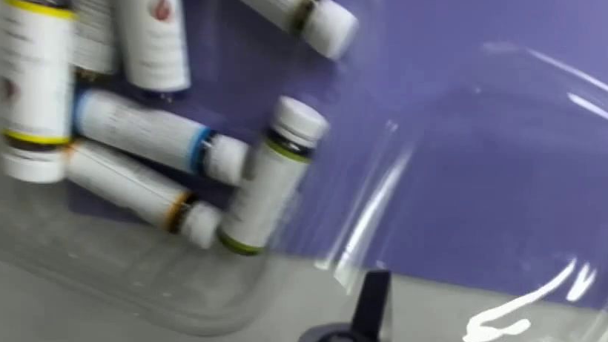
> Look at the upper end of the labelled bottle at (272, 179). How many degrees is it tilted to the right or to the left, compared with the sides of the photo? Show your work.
Ends: upper (307, 105); lower (236, 253)
Result: 26 degrees to the right
